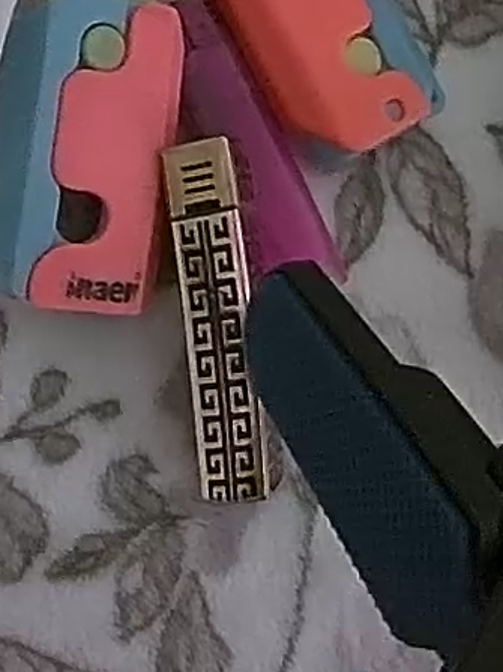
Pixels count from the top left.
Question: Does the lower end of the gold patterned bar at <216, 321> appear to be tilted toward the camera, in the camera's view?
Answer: nope

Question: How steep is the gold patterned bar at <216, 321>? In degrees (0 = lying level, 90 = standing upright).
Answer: 12°

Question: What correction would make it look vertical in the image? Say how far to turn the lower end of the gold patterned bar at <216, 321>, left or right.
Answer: turn it 6° left

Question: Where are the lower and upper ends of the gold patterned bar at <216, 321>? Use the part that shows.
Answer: <230, 502> and <193, 140>

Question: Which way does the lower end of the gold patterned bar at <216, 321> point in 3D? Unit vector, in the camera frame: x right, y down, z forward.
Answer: [0.12, 0.97, 0.21]

